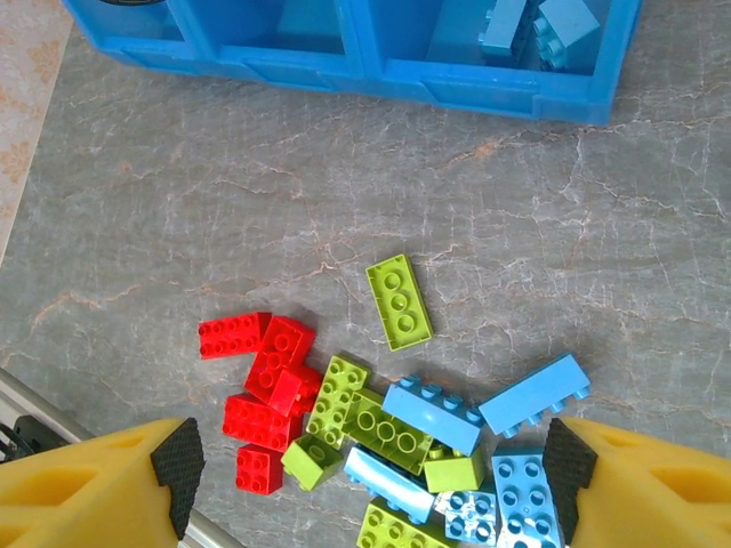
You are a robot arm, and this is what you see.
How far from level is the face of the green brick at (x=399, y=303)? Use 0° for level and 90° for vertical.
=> 4°
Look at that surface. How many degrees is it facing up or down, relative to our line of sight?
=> Up by 1°
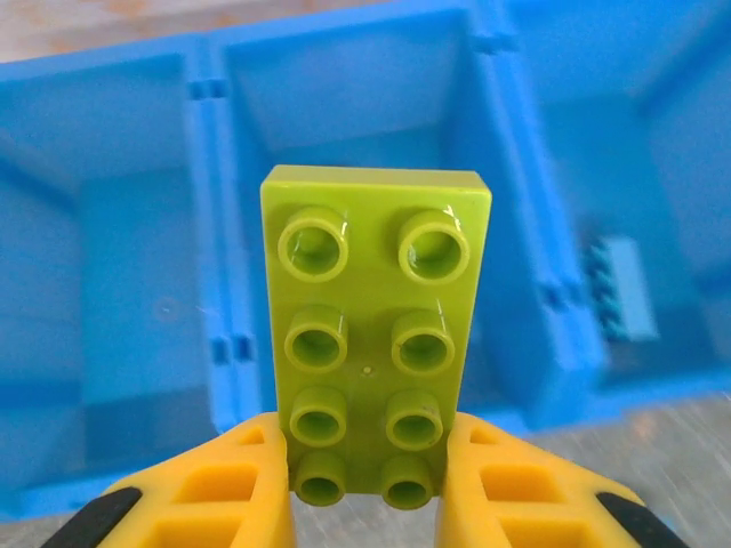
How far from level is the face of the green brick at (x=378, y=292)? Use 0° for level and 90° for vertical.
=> 33°
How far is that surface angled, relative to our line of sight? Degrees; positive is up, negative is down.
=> -24
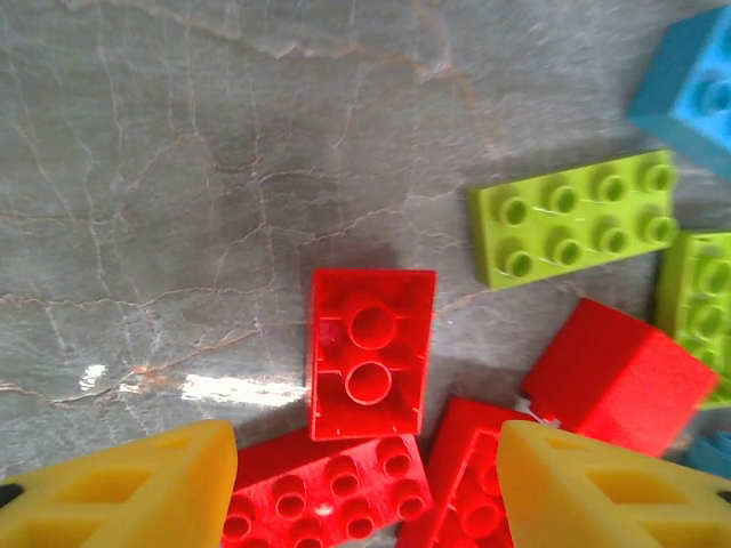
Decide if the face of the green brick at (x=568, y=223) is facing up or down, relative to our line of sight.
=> Down
